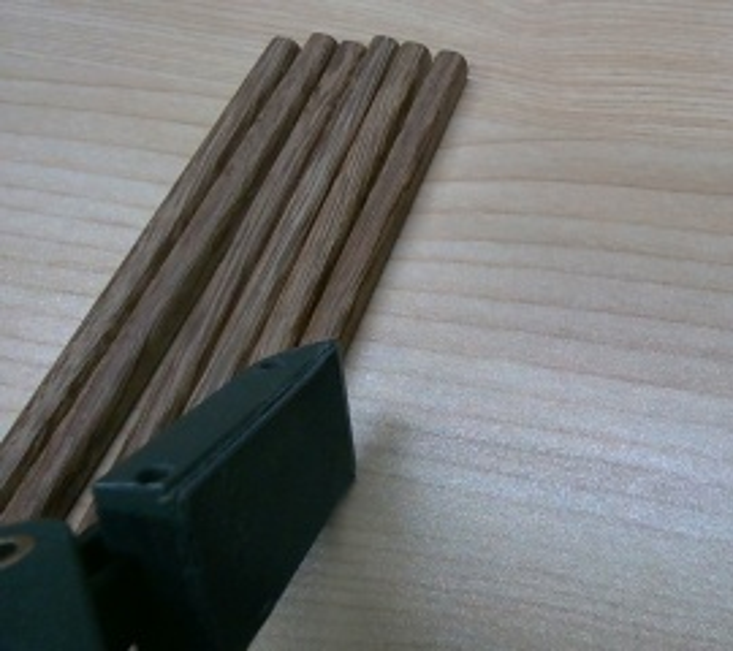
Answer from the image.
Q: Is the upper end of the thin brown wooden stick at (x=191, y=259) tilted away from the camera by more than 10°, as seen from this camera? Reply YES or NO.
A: YES
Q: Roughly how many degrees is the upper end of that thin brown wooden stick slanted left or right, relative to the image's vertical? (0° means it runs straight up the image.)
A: 31° right
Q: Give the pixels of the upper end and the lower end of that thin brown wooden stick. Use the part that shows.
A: (x=326, y=36) and (x=31, y=521)
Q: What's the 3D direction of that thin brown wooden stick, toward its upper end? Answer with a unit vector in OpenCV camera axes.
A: [0.36, -0.88, 0.31]
